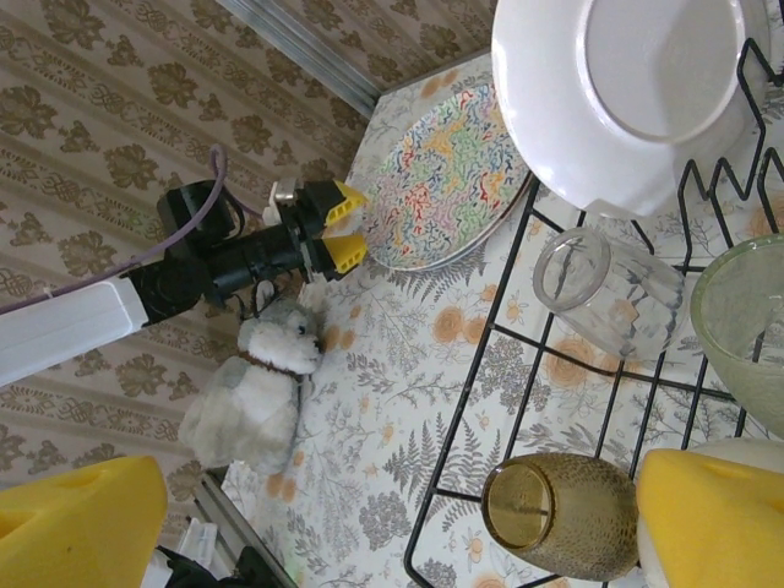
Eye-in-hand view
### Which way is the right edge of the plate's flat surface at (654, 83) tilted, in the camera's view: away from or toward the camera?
away

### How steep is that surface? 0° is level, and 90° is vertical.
69 degrees

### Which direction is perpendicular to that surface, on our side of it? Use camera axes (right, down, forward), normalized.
(0.21, 0.16, -0.97)

